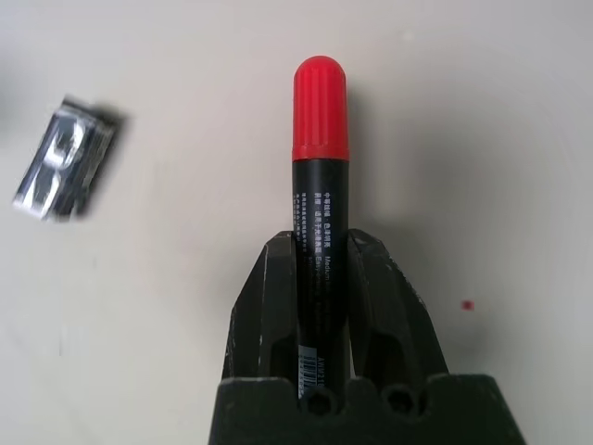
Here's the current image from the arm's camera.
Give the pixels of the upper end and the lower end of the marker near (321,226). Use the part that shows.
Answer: (318,56) and (323,397)
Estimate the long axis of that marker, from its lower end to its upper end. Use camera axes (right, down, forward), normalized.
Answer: [-0.01, -1.00, 0.06]
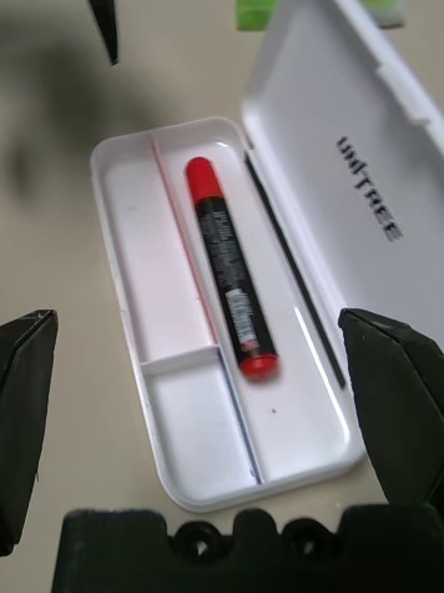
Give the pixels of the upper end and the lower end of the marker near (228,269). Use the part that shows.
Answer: (193,158) and (263,379)
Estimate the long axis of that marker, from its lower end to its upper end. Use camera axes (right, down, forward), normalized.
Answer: [-0.25, -0.86, 0.44]
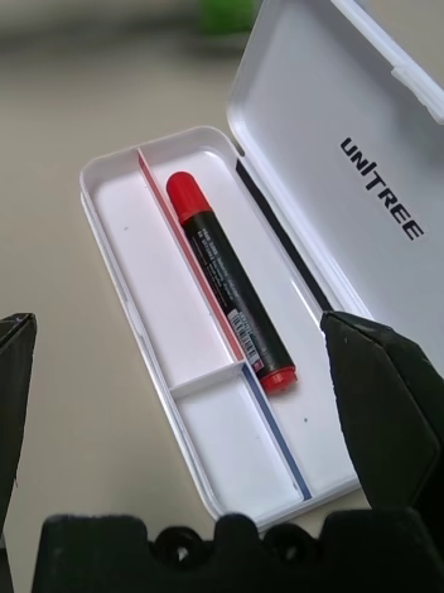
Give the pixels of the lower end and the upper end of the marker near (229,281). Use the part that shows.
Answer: (284,389) and (173,174)
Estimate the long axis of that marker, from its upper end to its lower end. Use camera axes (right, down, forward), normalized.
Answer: [0.41, 0.82, -0.40]
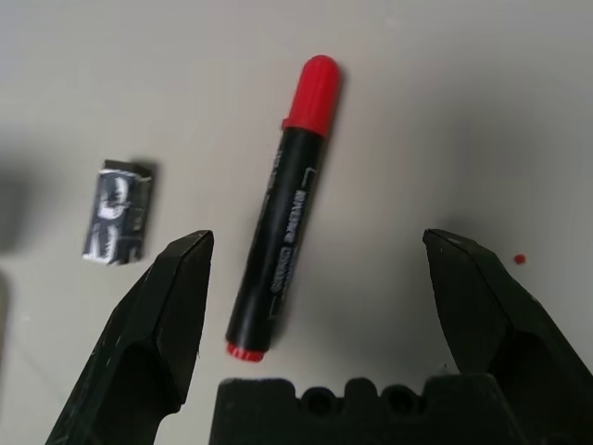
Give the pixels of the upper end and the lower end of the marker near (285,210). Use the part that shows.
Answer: (326,56) and (245,361)
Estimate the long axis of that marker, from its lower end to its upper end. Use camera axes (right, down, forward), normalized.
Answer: [0.26, -0.97, 0.01]
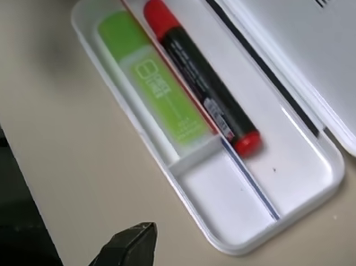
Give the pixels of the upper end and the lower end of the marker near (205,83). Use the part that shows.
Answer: (146,4) and (256,151)
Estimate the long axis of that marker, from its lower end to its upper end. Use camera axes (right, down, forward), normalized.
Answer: [-0.49, -0.72, 0.49]
